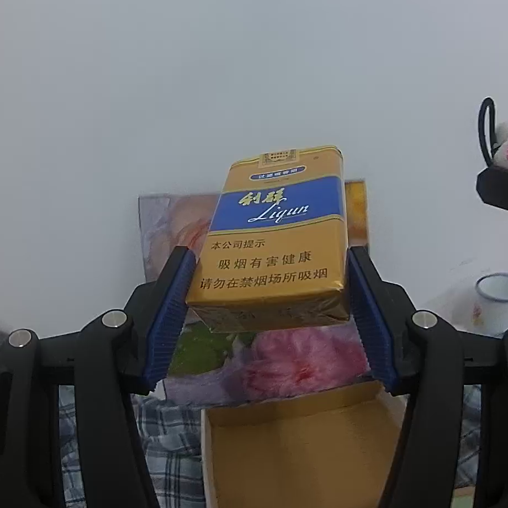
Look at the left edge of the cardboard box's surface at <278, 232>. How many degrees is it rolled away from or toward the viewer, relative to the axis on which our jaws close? 12° away from the viewer
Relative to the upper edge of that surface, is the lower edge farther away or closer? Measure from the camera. closer
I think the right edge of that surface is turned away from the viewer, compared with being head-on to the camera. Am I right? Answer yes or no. no
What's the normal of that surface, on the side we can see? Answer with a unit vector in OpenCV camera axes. [-0.22, -0.66, -0.72]
